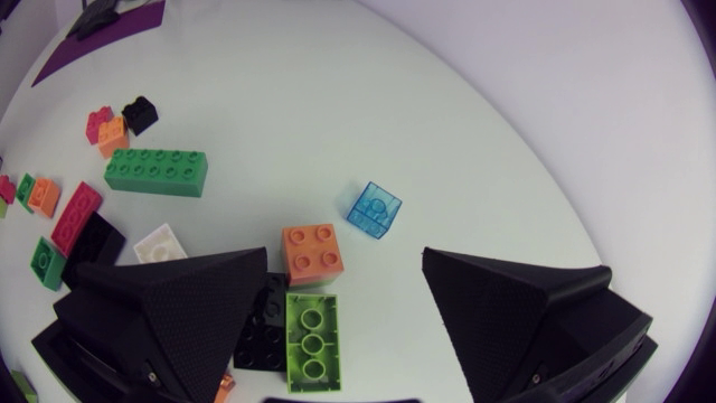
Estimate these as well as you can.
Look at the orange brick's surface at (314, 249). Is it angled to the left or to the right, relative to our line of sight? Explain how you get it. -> Normal (right, down, forward): x=0.28, y=-0.51, z=-0.81
Result: Right.
